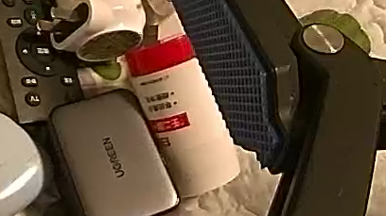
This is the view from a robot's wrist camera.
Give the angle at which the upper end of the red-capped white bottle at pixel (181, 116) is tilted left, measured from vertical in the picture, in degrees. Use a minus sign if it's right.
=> 19
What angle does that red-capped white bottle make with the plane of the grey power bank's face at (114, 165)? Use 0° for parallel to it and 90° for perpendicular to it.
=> 25 deg.
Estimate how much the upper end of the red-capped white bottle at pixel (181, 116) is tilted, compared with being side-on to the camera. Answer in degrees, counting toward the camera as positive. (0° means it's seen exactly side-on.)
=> 8
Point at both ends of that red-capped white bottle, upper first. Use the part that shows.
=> (154, 40) and (207, 192)
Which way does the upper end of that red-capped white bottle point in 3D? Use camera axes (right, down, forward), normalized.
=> (-0.34, -0.93, -0.13)
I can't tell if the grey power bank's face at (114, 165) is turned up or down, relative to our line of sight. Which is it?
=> Up.
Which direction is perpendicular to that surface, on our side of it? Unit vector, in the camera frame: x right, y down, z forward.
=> (0.19, -0.39, -0.90)
